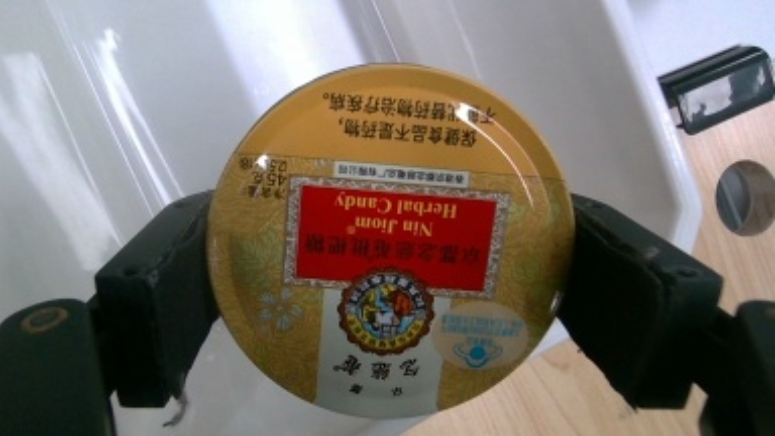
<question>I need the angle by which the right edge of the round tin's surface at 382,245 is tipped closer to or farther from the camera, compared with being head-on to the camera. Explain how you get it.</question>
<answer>Normal (right, down, forward): [0.09, 0.23, -0.97]
Result: farther from the camera by 5 deg</answer>
